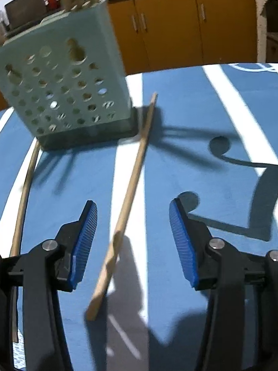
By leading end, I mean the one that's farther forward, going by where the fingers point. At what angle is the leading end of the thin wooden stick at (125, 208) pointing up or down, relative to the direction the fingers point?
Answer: Up by 34 deg.
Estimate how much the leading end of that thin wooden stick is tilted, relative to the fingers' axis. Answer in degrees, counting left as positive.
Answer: -15
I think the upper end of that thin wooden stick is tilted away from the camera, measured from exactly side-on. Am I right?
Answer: Yes.
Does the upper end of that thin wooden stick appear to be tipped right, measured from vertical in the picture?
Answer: Yes.
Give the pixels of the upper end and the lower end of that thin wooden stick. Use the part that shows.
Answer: (156, 93) and (93, 321)
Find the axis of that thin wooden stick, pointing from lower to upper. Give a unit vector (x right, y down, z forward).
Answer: [0.21, -0.82, 0.53]
